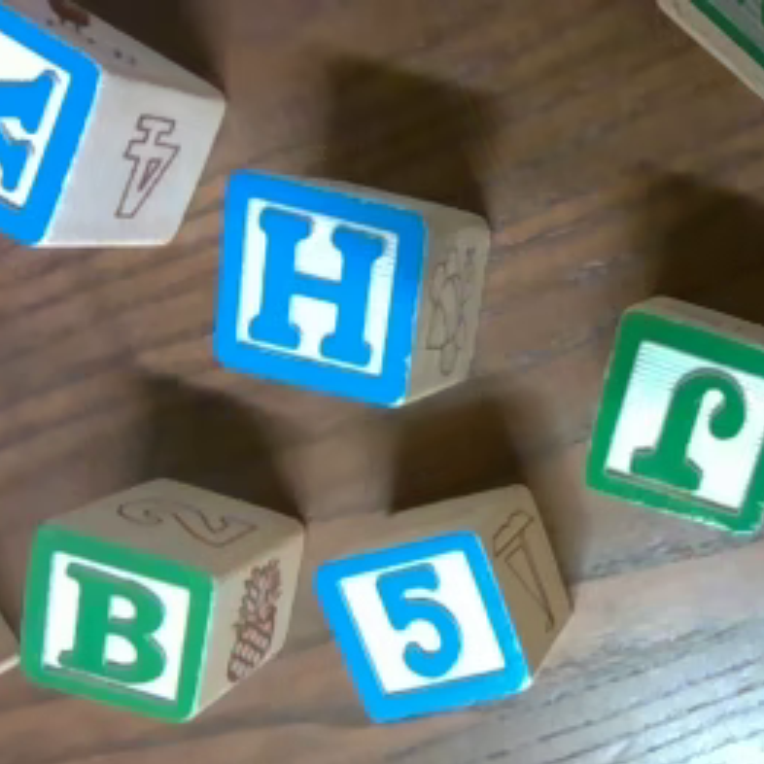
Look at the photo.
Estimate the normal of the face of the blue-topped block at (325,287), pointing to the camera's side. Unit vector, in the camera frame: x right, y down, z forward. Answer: [-0.40, 0.16, -0.90]
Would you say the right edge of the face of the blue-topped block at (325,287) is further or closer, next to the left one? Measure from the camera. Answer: Closer.
